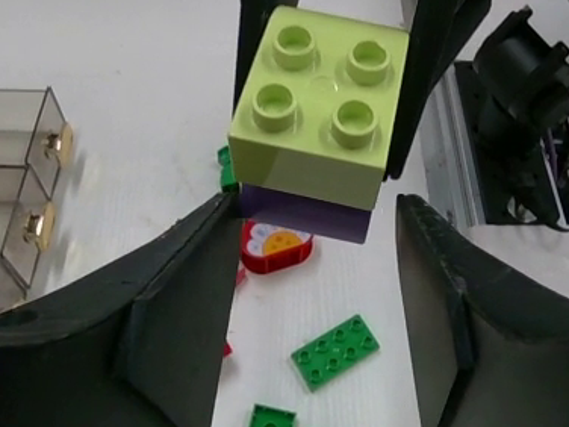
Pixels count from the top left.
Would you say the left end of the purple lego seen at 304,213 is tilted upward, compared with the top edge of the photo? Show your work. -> Ends: left 239,200; right 368,227
Result: yes
